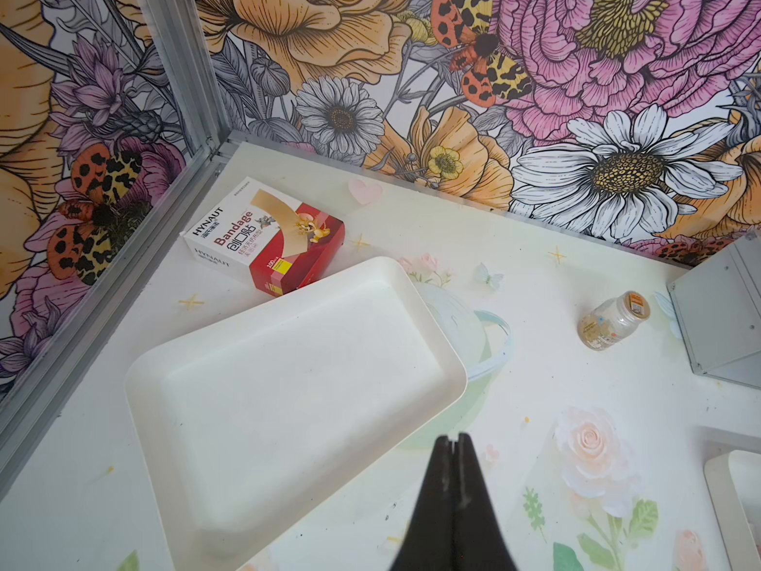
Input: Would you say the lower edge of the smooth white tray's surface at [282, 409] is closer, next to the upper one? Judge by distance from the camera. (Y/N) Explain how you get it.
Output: Normal (right, down, forward): (0.10, -0.50, -0.86)
Result: Y
